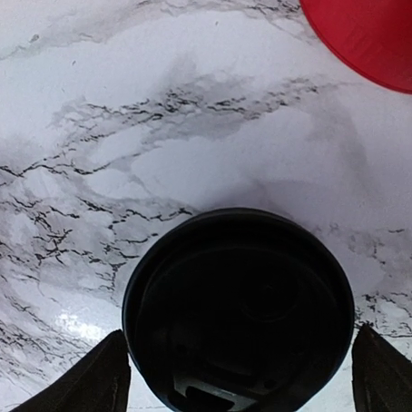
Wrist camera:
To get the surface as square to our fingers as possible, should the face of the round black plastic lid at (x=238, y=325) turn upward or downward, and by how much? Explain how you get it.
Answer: Normal (right, down, forward): [-0.12, 0.03, -0.99]
Fingers: [0.08, -0.48, 0.87]
Result: turn it 27 deg down
